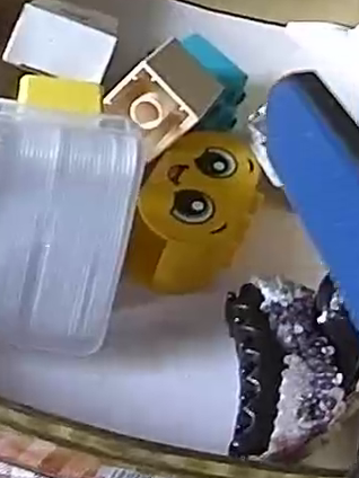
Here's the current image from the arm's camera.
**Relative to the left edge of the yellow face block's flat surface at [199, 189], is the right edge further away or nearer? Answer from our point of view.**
further away

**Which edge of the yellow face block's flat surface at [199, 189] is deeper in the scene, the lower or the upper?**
upper

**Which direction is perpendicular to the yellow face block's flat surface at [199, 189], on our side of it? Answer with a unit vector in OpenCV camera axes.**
[0.21, -0.59, -0.78]

